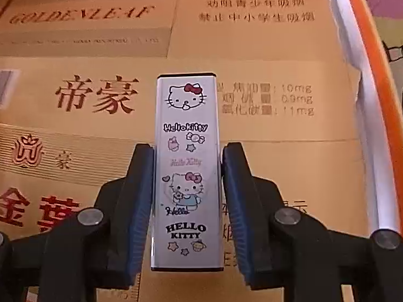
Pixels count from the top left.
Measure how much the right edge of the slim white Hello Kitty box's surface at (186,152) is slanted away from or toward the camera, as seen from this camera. 4 deg toward.
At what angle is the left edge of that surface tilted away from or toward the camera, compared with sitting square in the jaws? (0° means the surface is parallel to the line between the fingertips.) 3 deg away.
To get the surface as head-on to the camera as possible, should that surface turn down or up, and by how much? Turn it 20 deg down.
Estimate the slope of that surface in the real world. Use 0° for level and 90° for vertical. 4 deg.
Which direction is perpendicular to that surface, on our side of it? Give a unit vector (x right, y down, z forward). (-0.02, -0.35, -0.94)
